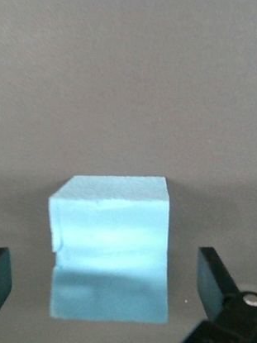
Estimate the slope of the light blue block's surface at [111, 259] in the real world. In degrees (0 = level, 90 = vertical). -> 7 deg
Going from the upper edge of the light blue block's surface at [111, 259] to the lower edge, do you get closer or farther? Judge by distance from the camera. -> farther
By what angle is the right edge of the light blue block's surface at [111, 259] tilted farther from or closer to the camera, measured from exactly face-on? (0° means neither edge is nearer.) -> 7 deg closer to the camera
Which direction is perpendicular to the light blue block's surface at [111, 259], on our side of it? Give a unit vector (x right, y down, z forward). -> (-0.06, 0.07, -1.00)
